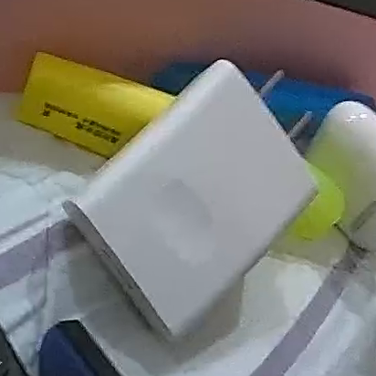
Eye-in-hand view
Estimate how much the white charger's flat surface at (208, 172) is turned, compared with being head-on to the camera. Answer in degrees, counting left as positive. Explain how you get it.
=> Normal (right, down, forward): [0.32, 0.02, -0.95]
Result: -21
